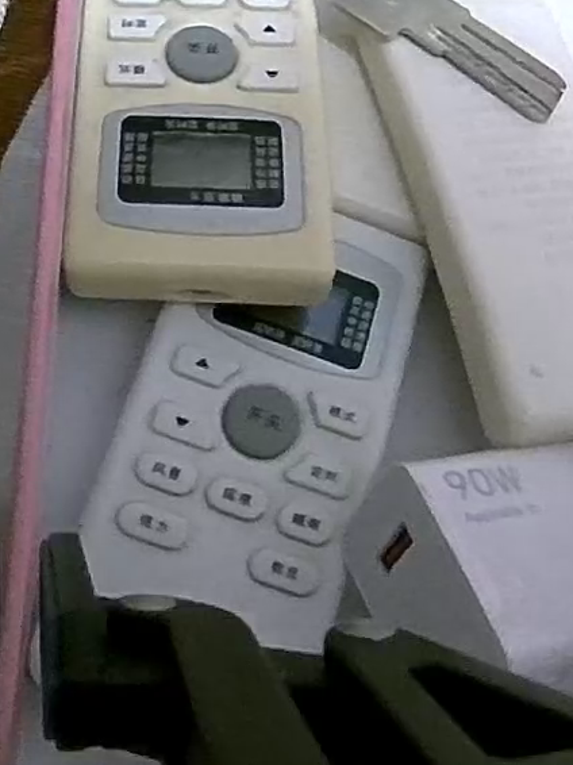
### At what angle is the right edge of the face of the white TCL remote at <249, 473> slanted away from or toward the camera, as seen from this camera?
away from the camera by 14 degrees

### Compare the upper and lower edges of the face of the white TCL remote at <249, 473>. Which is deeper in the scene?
the upper edge

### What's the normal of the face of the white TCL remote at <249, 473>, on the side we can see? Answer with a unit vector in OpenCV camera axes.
(0.27, -0.33, -0.90)

